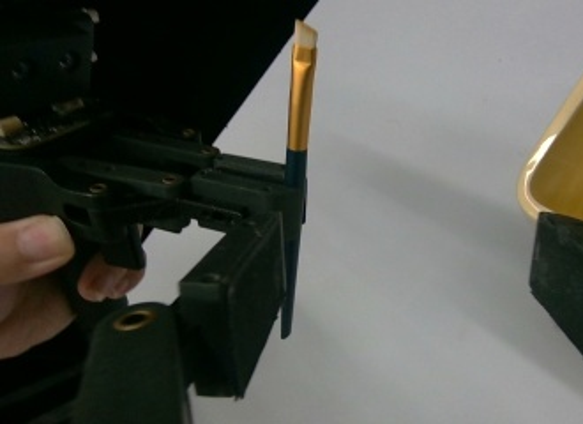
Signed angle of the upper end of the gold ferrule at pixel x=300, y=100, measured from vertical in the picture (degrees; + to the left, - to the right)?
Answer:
-5
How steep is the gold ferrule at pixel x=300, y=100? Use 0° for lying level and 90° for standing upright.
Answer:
39 degrees
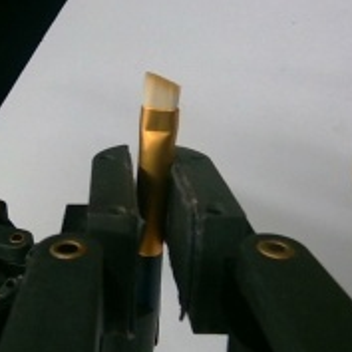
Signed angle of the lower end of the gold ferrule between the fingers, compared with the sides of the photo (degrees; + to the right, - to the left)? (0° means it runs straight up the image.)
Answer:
-2
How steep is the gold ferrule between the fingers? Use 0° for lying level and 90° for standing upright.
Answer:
23 degrees
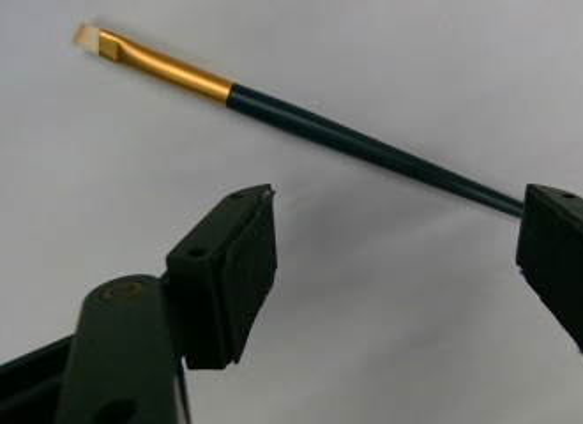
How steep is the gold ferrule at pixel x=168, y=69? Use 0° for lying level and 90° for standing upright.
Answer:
1 degree
